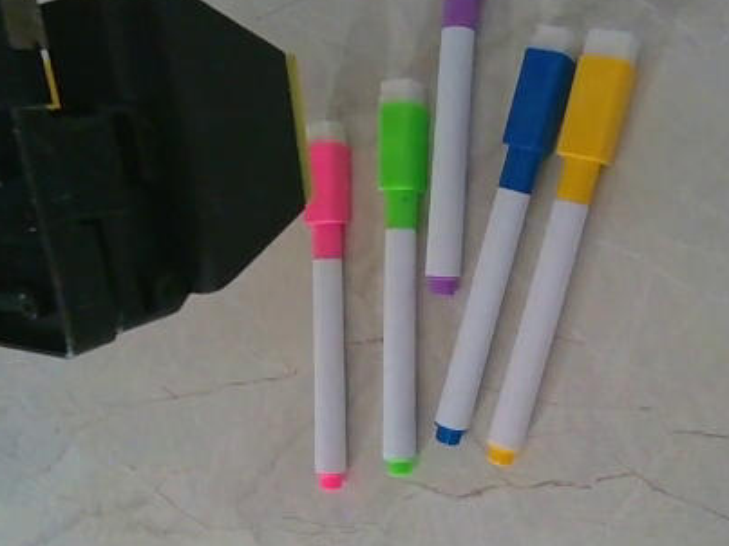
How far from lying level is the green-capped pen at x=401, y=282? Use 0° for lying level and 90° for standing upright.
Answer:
6°.
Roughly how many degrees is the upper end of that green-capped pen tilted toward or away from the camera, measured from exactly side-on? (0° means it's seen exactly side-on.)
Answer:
8° toward the camera.
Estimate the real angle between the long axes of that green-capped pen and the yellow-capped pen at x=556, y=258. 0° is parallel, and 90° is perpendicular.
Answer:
12°.
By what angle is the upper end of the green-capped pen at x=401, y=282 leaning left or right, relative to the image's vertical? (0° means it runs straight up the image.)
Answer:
1° right.
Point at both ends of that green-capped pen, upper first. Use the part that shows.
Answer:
x=404, y=80 and x=398, y=474
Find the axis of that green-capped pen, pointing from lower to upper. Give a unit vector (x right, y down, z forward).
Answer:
x=0.01, y=-0.99, z=-0.11
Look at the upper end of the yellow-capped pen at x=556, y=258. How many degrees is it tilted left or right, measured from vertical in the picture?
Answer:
15° right.
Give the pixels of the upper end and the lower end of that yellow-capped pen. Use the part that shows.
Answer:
x=618, y=31 and x=498, y=465
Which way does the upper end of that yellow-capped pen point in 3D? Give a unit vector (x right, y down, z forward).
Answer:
x=0.20, y=-0.96, z=-0.17
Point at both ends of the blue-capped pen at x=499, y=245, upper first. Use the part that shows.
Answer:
x=558, y=27 and x=445, y=444
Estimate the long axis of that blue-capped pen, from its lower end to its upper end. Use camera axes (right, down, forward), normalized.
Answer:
x=0.21, y=-0.96, z=-0.19
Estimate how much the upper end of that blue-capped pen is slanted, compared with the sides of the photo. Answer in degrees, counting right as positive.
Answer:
15
